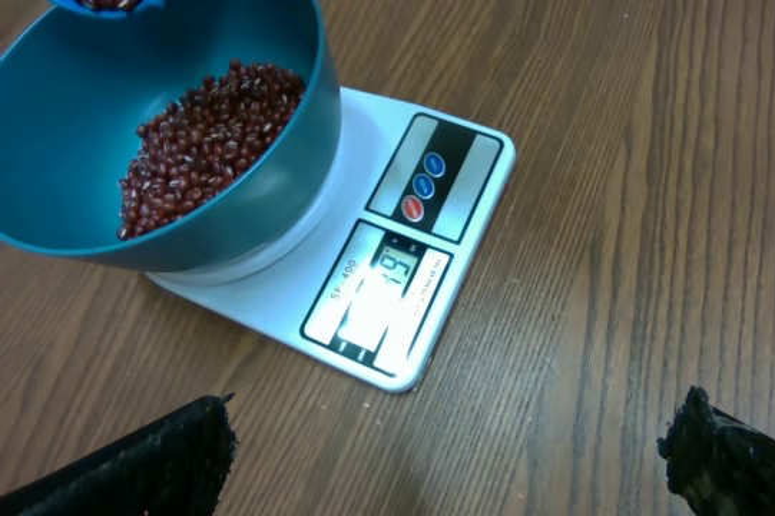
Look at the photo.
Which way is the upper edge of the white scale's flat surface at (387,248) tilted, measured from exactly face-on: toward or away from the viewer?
away from the viewer
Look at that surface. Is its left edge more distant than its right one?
yes
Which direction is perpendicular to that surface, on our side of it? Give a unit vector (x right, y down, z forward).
(-0.24, -0.35, -0.91)
